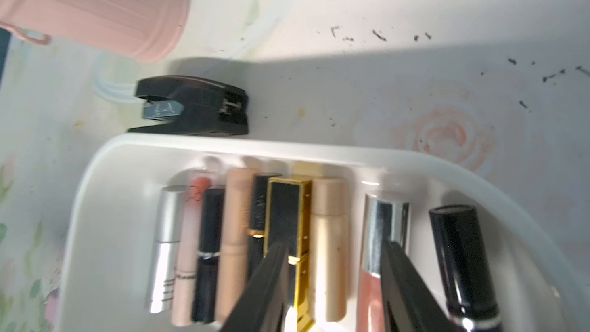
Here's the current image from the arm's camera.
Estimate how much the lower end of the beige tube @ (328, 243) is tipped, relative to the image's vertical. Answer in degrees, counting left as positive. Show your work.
Ends: lower (328, 322); upper (328, 177)
Result: 0

